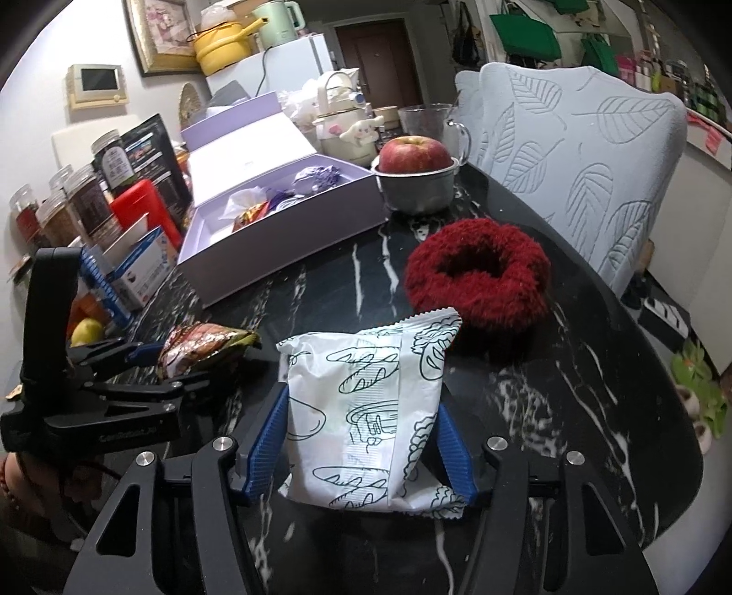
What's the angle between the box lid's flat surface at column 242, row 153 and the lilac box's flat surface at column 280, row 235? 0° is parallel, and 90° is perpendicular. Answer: 62 degrees
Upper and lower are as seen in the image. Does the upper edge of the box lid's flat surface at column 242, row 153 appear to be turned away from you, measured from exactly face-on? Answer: yes
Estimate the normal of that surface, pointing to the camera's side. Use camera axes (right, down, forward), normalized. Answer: x=0.00, y=-0.42, z=-0.91
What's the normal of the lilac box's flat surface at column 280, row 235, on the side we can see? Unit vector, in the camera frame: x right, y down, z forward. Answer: x=0.42, y=0.51, z=-0.75
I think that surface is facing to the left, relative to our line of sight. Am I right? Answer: no
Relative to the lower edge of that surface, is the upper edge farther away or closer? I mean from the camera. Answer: closer
